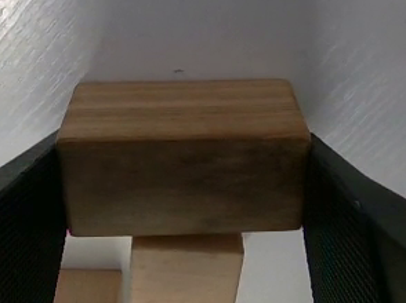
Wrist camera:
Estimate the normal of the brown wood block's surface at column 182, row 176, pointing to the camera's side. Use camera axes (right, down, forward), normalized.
(0.03, 0.56, -0.83)

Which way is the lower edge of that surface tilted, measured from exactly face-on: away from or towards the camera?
Away.

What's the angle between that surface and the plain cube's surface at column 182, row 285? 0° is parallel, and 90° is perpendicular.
1 deg.

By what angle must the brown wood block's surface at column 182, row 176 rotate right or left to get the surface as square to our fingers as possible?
Turn it 3 deg left.

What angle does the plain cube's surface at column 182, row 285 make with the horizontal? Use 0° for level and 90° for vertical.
1 deg.

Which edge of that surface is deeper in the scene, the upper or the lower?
Lower.

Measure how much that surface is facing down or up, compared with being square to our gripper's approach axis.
24 deg up.

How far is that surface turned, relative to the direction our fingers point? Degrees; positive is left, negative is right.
-2

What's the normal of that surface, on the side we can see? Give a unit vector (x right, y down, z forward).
(0.02, 0.57, -0.82)

